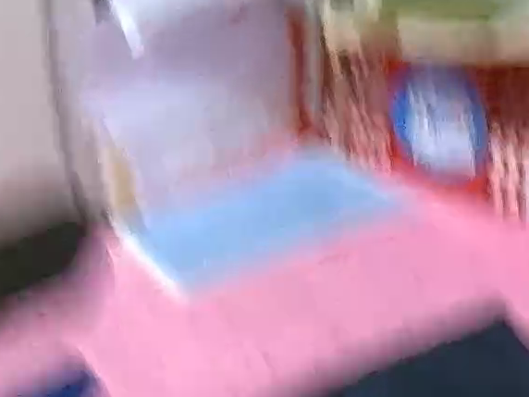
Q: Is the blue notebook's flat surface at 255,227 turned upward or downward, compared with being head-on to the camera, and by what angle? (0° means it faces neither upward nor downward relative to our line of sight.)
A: 67° up
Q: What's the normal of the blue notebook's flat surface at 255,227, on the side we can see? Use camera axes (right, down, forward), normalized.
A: x=-0.16, y=-0.92, z=-0.35
